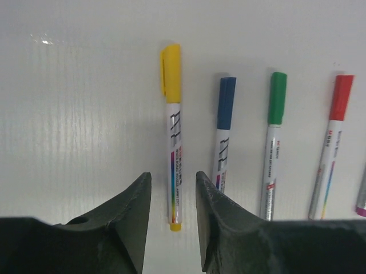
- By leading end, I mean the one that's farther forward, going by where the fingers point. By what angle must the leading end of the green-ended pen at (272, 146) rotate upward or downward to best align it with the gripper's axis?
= turn it down by 50°
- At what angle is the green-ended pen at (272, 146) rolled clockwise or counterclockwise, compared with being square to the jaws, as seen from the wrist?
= CW by 4°
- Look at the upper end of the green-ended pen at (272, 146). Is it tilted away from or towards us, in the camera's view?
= towards
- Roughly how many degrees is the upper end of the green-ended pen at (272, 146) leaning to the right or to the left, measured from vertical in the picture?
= right by 6°
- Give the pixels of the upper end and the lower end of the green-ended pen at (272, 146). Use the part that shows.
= (280, 72) and (264, 219)
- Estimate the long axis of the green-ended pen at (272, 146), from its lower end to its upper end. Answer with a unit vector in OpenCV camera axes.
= x=0.05, y=-0.99, z=-0.12
